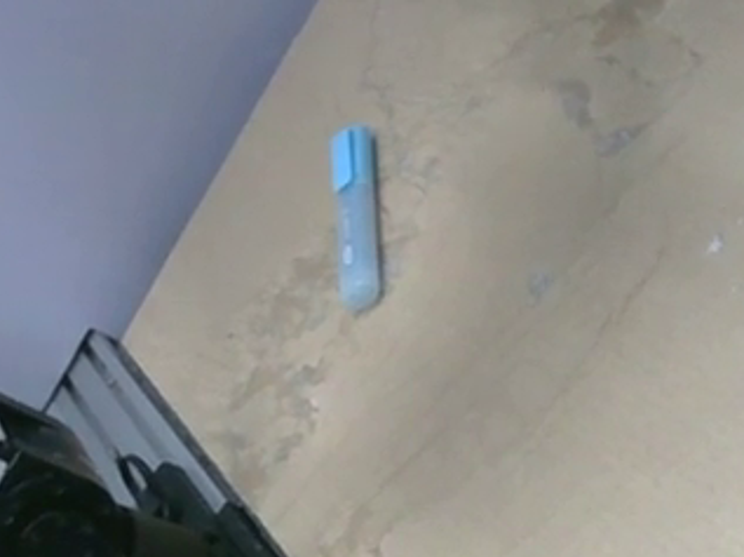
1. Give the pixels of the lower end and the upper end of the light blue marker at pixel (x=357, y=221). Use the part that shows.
(x=362, y=311) and (x=351, y=125)
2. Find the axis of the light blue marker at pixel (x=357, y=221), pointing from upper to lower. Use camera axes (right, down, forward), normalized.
x=0.05, y=0.80, z=-0.60
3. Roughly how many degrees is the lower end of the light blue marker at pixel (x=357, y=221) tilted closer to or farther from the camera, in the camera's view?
40° closer
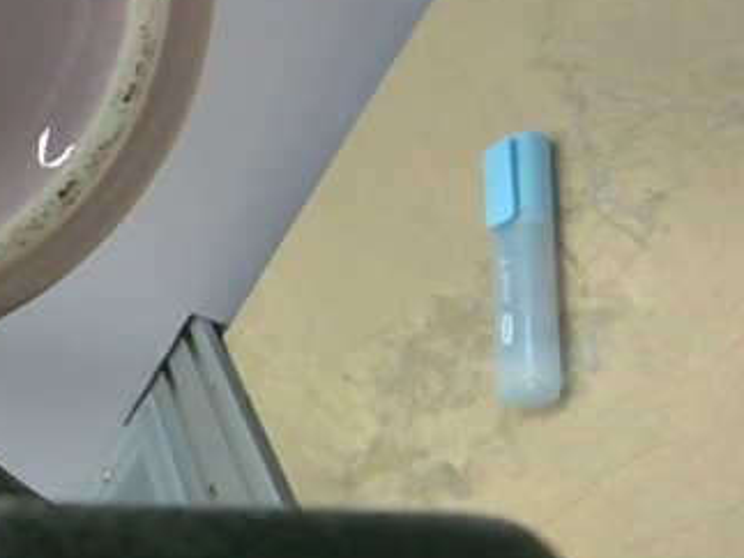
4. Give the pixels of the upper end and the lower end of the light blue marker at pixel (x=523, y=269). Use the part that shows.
(x=513, y=133) and (x=533, y=408)
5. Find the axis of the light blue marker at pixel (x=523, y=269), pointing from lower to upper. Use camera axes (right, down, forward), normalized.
x=0.01, y=-0.89, z=0.47
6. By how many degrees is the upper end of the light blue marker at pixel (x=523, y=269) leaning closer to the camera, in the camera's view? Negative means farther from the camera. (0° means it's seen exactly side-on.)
-29
